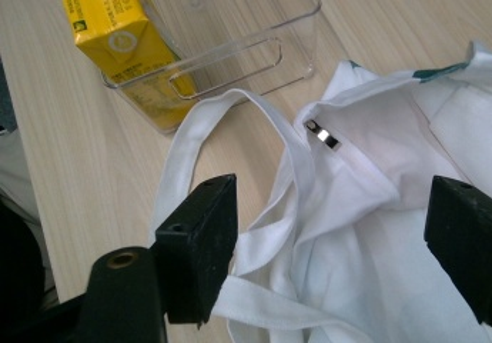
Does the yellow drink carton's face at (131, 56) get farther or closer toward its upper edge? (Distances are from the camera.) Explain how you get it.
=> Normal (right, down, forward): [0.39, 0.83, -0.40]
Result: closer
